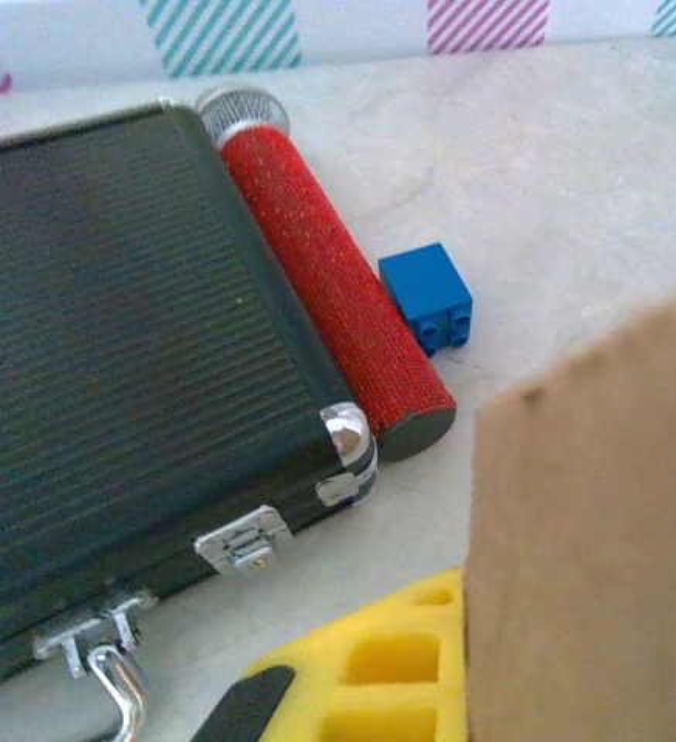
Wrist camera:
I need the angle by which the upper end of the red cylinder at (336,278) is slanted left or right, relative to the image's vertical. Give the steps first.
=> Ends: upper (226,84); lower (431,445)
Result: Left by 30 deg.
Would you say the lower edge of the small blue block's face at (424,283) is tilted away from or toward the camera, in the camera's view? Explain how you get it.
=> Normal (right, down, forward): (-0.12, -0.53, -0.84)
Result: Toward the camera.
